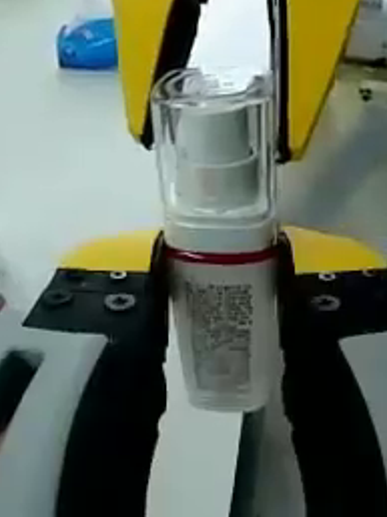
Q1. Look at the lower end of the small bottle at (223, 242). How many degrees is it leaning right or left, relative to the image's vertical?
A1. Right by 3°

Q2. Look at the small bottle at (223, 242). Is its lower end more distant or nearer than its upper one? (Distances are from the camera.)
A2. More distant

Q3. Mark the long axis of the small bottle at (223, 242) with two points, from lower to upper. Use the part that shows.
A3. (232, 412) and (214, 68)

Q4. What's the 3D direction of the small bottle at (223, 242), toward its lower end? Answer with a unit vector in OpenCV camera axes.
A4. [0.06, 0.84, 0.54]

